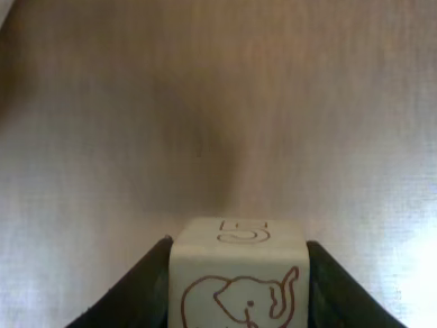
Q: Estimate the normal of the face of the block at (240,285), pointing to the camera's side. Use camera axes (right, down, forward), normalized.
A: x=-0.08, y=0.15, z=-0.99
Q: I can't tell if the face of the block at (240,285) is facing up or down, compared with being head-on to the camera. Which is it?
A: down
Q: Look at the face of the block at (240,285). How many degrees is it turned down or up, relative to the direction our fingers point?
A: 22° up
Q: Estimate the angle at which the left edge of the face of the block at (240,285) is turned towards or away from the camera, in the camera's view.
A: 1° away
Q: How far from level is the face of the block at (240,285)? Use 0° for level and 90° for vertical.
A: 9°
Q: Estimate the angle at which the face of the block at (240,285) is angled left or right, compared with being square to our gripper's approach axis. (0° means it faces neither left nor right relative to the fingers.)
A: 2° left
